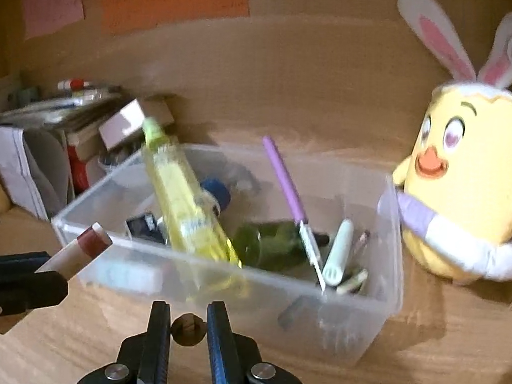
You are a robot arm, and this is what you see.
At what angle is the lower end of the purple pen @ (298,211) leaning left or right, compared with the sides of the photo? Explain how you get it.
Ends: lower (325,289); upper (265,136)
Result: Right by 21°

